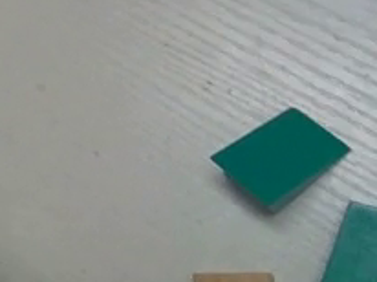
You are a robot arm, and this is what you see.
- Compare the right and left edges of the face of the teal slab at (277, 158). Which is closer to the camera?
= Left.
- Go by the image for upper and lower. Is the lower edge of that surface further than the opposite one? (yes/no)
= No.
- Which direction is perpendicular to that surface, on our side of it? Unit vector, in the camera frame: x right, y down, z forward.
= (0.36, -0.61, -0.71)
